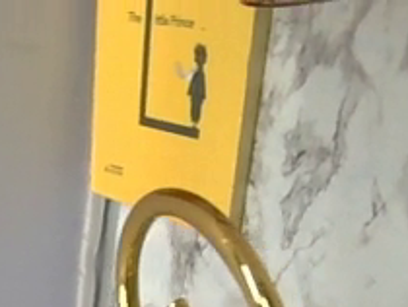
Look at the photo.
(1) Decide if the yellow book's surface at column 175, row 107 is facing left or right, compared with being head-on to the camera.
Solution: left
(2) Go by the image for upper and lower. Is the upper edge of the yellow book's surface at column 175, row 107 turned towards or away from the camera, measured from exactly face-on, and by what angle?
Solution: 1° towards the camera
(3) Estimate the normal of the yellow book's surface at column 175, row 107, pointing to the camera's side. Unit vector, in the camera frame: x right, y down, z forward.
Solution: (-0.73, 0.04, -0.69)
